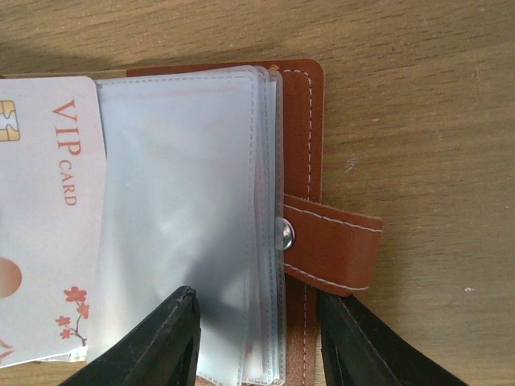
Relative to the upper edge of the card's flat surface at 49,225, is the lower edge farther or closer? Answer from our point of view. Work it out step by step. Normal (right, down, forward): [0.04, 0.19, -0.98]
Result: Farther.
